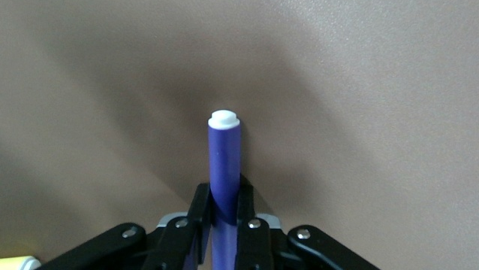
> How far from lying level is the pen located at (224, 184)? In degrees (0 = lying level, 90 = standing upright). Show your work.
Ends: upper (225, 110); lower (223, 269)
Axis, lower to upper (right, down, forward): x=0.02, y=-0.92, z=-0.38
Up: x=-0.08, y=0.37, z=-0.93
Result: 1°
